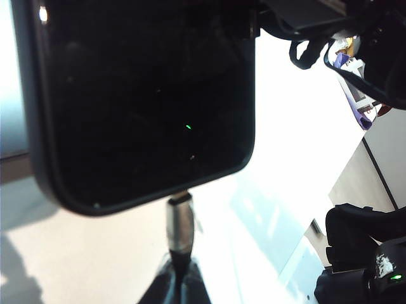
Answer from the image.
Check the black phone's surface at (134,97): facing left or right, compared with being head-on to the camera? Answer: Right.
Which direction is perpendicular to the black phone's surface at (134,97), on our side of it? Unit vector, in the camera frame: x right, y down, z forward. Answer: (0.72, 0.08, -0.69)
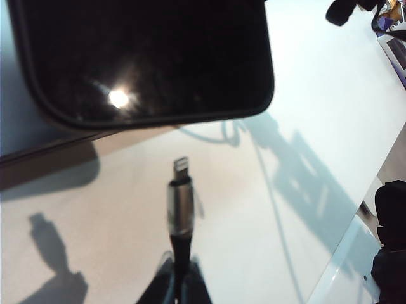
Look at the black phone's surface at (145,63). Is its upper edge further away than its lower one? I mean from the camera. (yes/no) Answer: Yes.
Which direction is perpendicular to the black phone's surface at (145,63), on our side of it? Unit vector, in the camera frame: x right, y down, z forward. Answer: (0.51, -0.12, -0.85)
